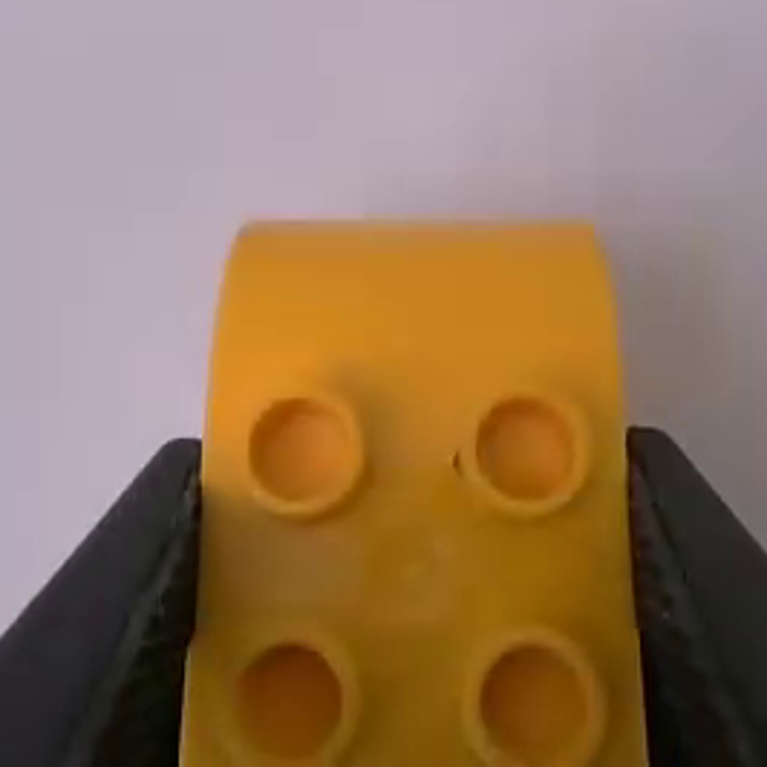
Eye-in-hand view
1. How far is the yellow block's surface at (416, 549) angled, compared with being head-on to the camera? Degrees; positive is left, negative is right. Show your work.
Normal (right, down, forward): (-0.05, -0.12, -0.99)
Result: 1
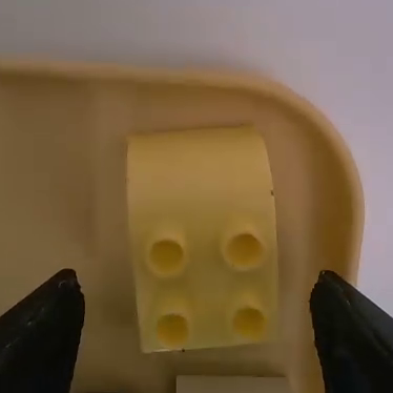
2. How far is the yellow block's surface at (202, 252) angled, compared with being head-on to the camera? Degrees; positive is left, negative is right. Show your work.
Normal (right, down, forward): (0.01, 0.08, -1.00)
Result: -2
